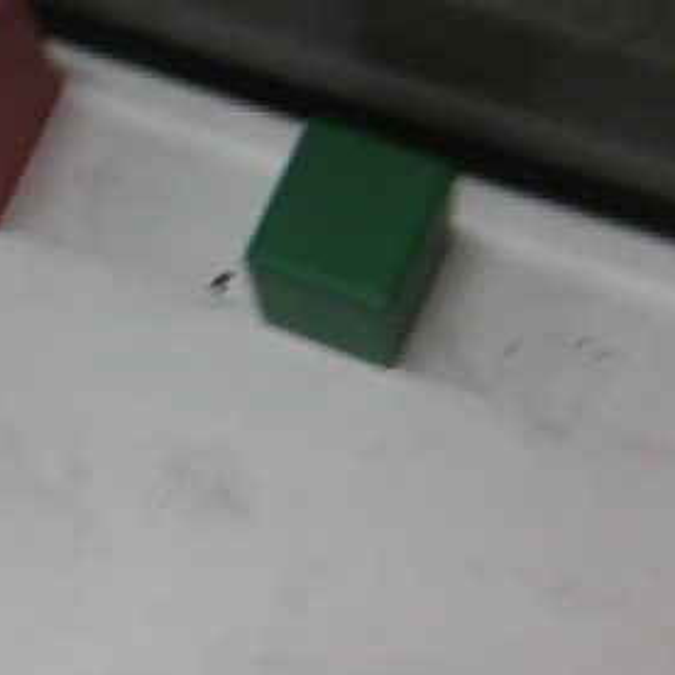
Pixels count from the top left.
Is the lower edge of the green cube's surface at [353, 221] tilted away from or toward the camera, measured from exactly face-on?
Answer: Toward
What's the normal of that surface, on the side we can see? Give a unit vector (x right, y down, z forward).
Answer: x=-0.11, y=-0.30, z=-0.95
